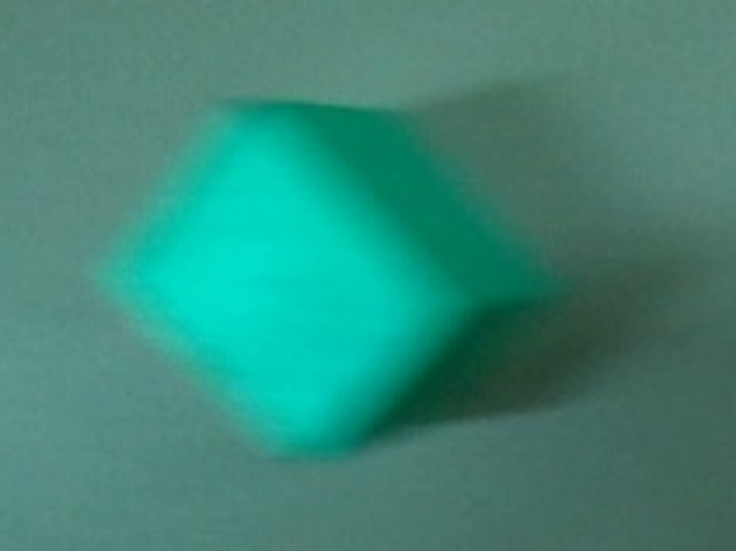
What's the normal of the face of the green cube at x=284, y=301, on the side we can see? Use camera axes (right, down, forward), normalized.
x=-0.49, y=0.11, z=-0.86

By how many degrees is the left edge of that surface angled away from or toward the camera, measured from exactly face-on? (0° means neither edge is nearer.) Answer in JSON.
{"direction": "away", "degrees": 33}

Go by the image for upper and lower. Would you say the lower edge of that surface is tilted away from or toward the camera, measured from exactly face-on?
Away

